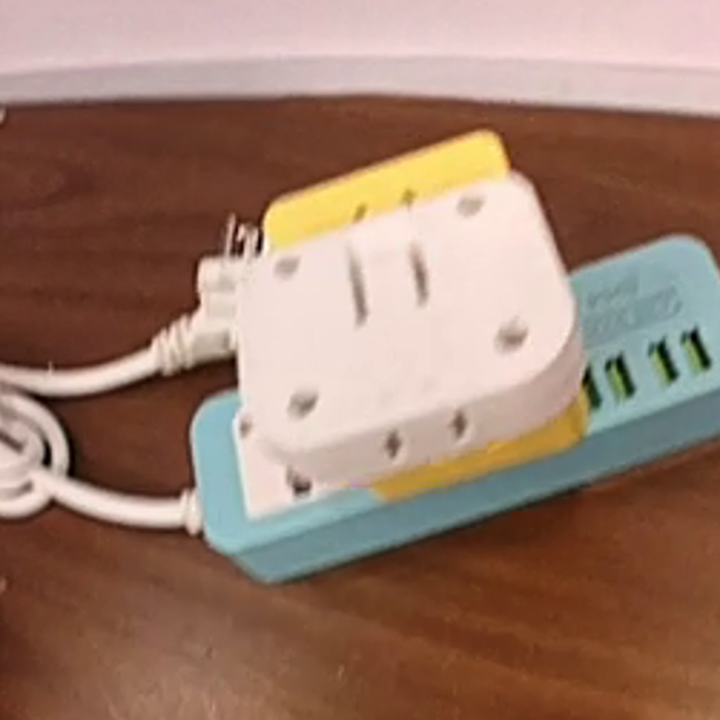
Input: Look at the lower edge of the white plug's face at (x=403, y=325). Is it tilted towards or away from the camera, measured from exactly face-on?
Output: towards
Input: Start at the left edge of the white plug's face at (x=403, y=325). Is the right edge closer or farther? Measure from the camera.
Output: closer
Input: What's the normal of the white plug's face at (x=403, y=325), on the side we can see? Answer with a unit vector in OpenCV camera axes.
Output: (-0.31, -0.51, -0.80)
